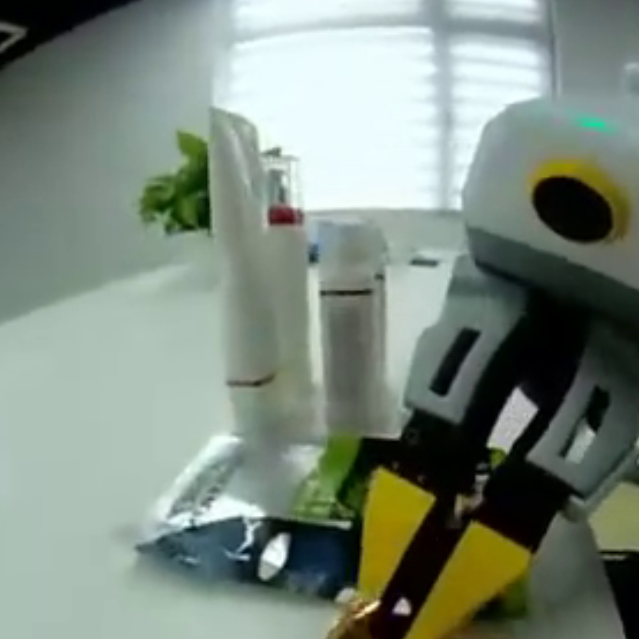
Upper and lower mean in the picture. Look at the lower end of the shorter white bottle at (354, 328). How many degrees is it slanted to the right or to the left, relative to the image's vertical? 1° to the right
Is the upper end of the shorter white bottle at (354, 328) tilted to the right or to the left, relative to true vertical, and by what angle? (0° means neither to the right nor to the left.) 0°
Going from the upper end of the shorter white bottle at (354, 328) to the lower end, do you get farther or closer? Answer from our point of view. Farther
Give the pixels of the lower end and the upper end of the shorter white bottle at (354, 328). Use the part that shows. (357, 436) and (351, 220)
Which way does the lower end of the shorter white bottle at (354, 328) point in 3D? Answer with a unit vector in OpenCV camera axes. (0.05, 0.99, 0.16)
